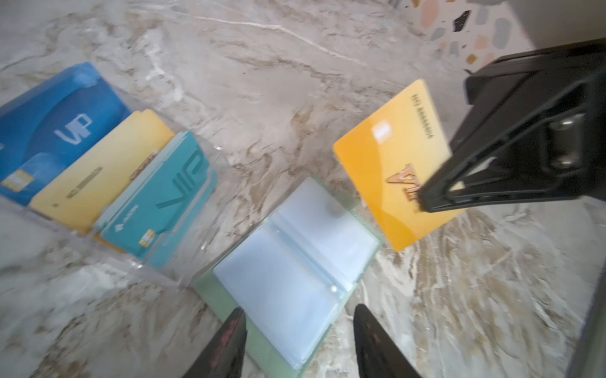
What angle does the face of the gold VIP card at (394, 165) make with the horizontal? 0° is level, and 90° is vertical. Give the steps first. Normal (right, down, forward): [0.06, 0.33, -0.94]
Up: [0.26, -0.52, -0.82]
Result: 52 deg
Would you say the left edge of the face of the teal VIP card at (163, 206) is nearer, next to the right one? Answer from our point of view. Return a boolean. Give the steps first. Normal (right, down, forward): [0.95, 0.14, -0.29]
Result: true
